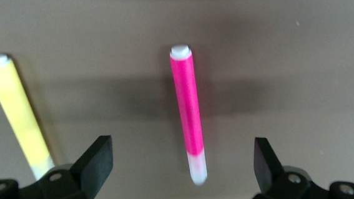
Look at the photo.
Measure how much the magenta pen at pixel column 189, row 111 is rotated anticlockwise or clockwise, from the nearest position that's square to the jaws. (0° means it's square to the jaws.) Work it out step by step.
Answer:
Ends: lower column 199, row 185; upper column 181, row 45
Axis, upper to lower (right, down, forward): [0.13, 0.81, 0.57]
Fingers: [0.09, -0.29, 0.95]
Result: Anticlockwise by 4°.
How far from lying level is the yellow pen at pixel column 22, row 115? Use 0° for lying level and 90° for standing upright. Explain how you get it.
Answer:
Ends: lower column 44, row 176; upper column 0, row 54
Axis, upper to lower (right, down, forward): [0.04, 0.83, 0.56]
Up: [-0.05, 0.57, -0.82]
Result: 0°.
